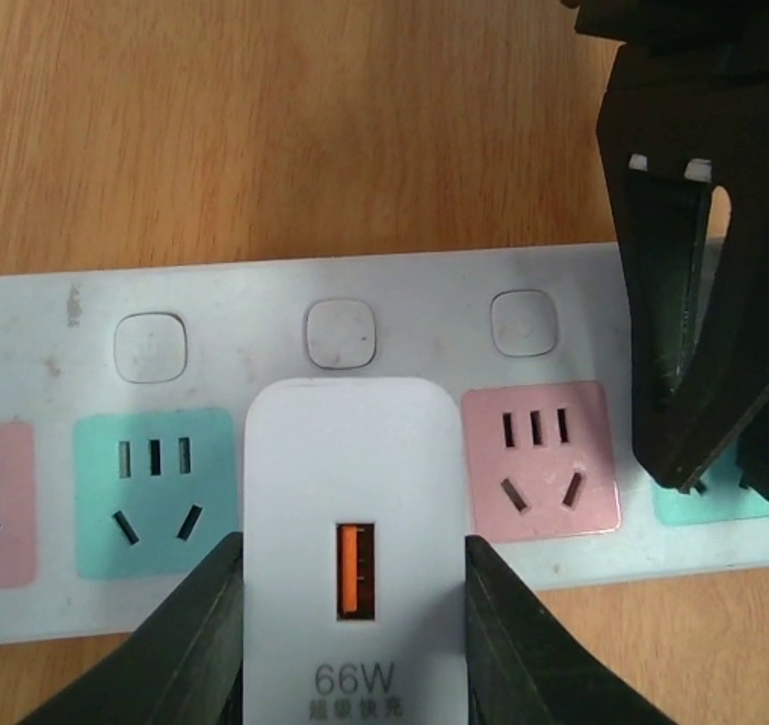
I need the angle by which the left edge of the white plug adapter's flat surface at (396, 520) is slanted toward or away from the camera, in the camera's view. 6 degrees toward
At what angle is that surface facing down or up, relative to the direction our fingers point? 31 degrees up
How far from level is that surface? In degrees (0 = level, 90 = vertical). 4 degrees
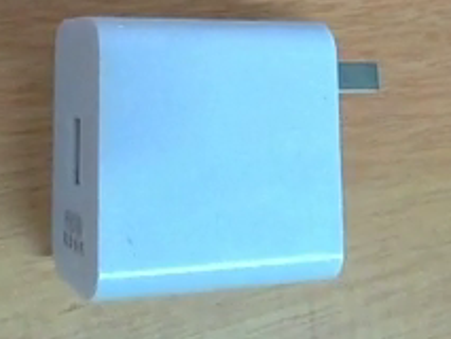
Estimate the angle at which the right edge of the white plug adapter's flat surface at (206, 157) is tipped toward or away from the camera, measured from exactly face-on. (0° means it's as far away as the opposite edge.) 26 degrees away
